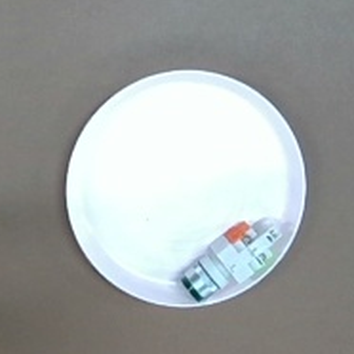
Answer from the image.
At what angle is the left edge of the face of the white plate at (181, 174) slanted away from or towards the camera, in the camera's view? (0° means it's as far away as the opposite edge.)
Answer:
7° towards
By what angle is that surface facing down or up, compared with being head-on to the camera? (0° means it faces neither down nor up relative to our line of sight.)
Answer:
8° down
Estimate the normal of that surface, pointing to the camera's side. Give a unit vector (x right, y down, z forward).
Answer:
x=0.11, y=0.13, z=-0.99
